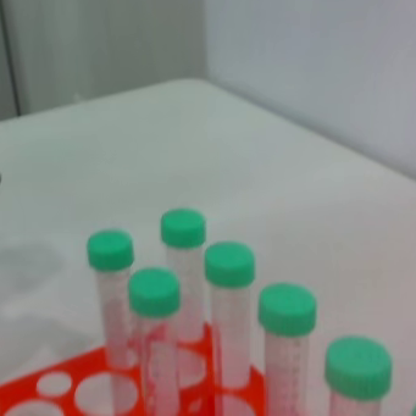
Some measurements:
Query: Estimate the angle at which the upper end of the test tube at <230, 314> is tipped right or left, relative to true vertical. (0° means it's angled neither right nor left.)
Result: left by 1°
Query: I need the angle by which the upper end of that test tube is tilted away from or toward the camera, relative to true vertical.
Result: toward the camera by 6°
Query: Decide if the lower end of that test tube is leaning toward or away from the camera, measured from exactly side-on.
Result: away from the camera
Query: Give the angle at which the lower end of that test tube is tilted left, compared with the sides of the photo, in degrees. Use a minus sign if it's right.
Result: -3
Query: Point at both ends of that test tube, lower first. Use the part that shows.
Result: <234, 389> and <227, 242>
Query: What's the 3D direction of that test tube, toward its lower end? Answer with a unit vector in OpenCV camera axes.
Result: (0.04, 0.81, 0.58)
